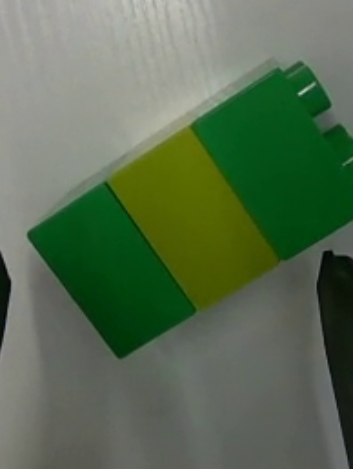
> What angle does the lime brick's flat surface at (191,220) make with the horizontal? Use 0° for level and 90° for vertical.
2 degrees
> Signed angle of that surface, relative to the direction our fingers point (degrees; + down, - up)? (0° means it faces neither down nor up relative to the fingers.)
-34
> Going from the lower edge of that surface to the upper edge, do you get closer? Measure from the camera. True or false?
true
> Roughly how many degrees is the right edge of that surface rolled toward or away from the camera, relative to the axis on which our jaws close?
4 degrees toward the camera
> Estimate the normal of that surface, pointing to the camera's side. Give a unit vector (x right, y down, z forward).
x=-0.09, y=0.33, z=-0.94
